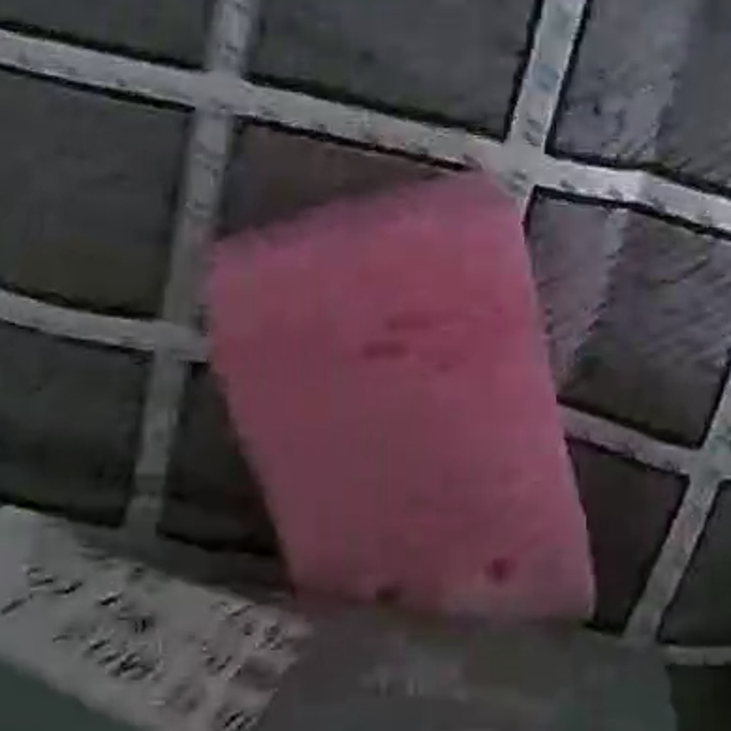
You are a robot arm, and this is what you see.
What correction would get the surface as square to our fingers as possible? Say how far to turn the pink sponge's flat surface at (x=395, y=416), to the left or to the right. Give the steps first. Normal (right, down, forward): [0.01, 0.42, -0.91]
Fingers: [-0.02, -0.49, 0.87]
Result: Turn it 1° right
